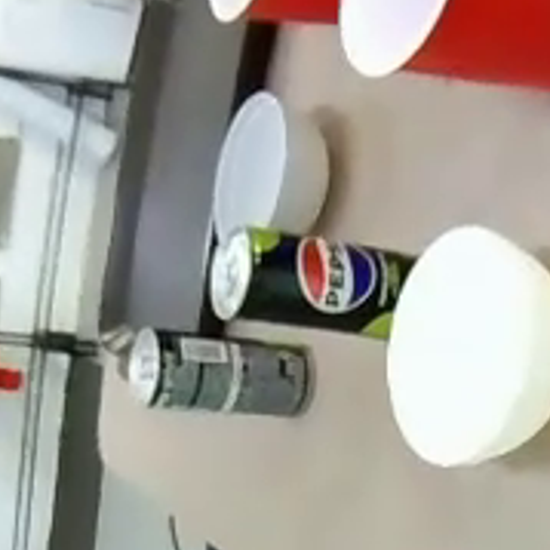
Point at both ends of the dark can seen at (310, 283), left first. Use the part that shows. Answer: (212, 267) and (407, 299)
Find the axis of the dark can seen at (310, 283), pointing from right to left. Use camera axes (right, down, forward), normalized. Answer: [-0.93, -0.16, -0.33]
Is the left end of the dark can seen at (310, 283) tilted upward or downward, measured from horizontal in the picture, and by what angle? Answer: 9° upward
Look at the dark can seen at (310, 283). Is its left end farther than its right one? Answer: No
